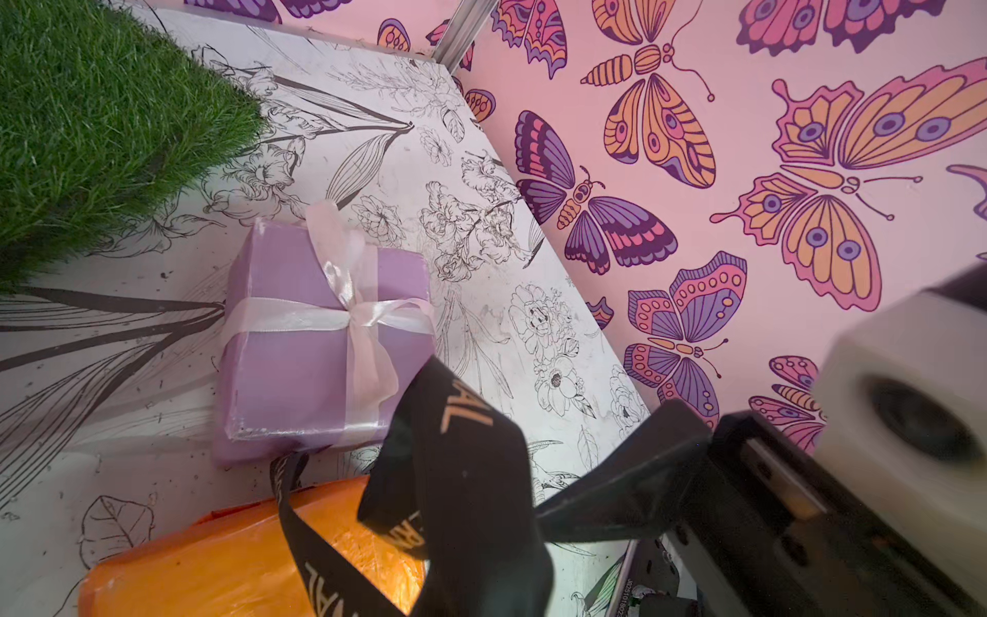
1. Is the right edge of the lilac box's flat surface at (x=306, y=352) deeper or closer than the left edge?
Deeper
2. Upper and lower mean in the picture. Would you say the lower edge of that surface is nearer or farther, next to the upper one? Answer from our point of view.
Nearer
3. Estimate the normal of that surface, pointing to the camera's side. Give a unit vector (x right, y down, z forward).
x=0.60, y=-0.40, z=-0.69
